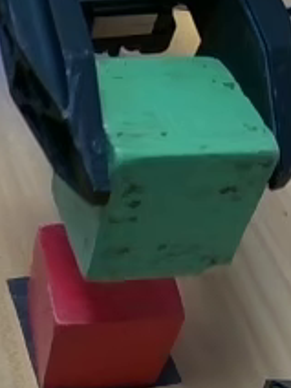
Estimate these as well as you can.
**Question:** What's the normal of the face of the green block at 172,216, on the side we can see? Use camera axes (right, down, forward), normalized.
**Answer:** x=0.24, y=0.65, z=-0.72

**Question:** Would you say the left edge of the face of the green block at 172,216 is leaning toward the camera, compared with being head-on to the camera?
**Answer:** Yes.

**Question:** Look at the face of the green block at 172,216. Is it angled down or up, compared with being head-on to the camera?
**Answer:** Down.

